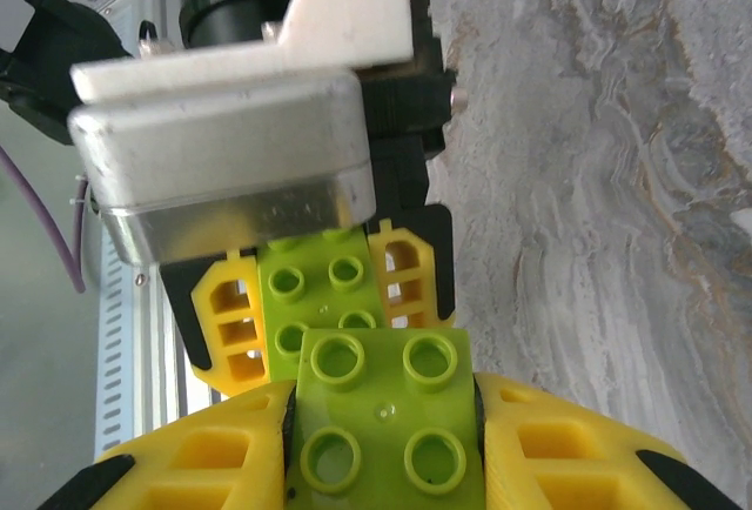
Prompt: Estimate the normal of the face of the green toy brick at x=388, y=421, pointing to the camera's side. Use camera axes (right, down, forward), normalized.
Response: (-0.08, -0.46, -0.89)

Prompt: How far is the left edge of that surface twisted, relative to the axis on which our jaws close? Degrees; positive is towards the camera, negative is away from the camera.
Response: -4

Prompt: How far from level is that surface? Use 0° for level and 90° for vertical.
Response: 21°

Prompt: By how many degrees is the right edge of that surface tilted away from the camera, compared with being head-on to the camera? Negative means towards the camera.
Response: -3

